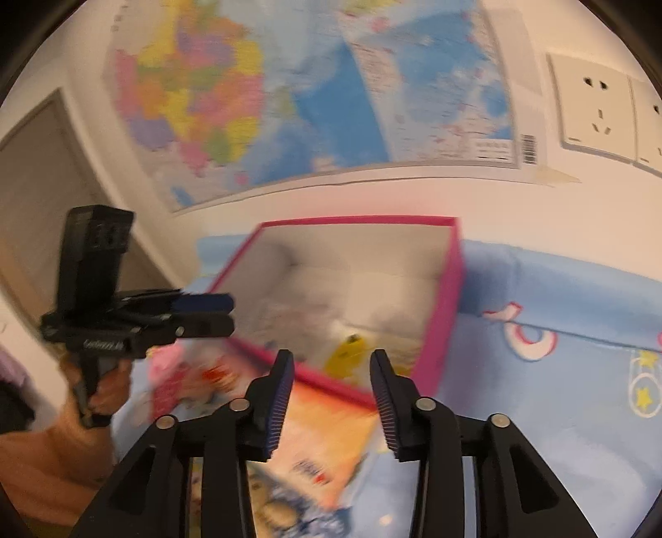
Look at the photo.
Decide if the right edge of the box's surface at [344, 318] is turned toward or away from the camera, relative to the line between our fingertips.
Toward.
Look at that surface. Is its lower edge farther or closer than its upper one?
Closer.
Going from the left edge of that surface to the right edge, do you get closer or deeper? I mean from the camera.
Closer.
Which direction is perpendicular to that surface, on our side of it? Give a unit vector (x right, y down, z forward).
(-0.35, -0.73, -0.58)
